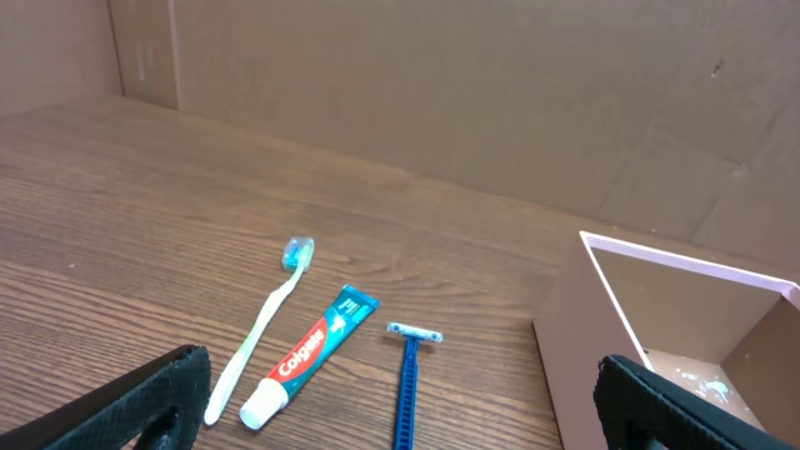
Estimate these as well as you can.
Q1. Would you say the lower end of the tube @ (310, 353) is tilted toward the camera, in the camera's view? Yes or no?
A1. Yes

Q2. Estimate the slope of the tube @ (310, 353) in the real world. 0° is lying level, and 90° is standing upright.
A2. 4°

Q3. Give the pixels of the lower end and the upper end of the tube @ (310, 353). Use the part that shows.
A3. (245, 424) and (367, 291)

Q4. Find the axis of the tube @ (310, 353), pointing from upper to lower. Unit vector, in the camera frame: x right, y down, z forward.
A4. x=-0.37, y=0.34, z=-0.86

